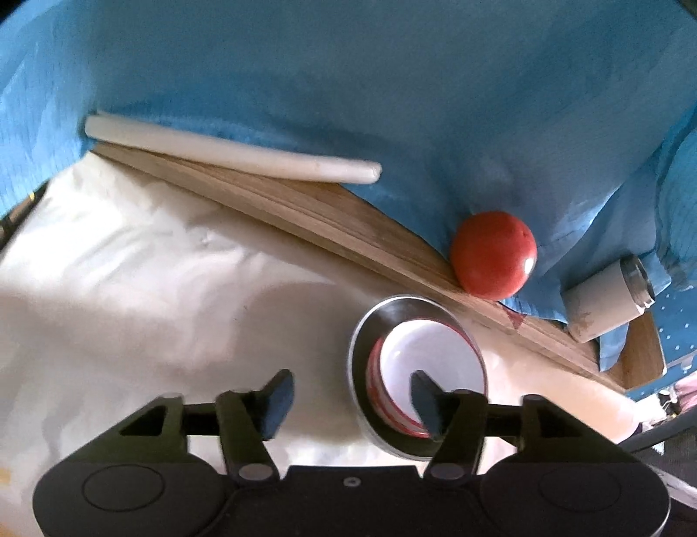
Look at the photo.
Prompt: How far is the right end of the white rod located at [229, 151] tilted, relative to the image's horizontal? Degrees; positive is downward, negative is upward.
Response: 11

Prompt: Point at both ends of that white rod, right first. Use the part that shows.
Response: [375, 189] and [83, 131]

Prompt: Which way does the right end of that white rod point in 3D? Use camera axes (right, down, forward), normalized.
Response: (0.92, 0.20, 0.35)

